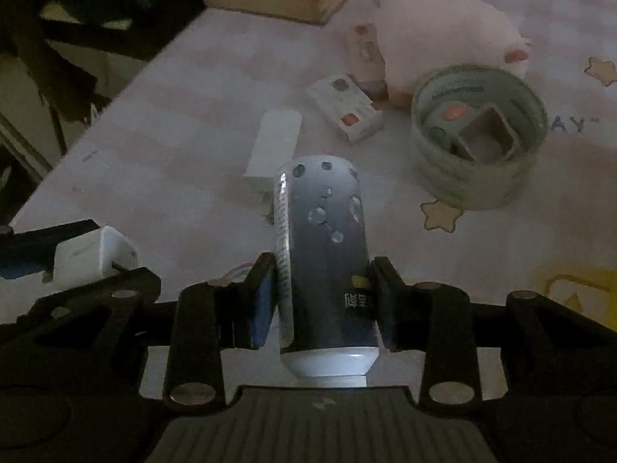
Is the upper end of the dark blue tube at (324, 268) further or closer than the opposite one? Further
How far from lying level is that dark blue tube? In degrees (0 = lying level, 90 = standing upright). 6 degrees
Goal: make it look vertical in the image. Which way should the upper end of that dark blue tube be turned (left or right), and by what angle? Turn it 5 degrees right
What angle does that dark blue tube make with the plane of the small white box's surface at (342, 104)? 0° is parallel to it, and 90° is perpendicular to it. 6 degrees
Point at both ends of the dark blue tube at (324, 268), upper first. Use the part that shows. (315, 155) and (334, 379)
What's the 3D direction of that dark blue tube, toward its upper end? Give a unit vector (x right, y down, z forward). x=-0.07, y=-0.92, z=0.38
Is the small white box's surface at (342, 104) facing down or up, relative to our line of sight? Up
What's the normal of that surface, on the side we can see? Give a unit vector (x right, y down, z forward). x=-0.17, y=-0.46, z=-0.87
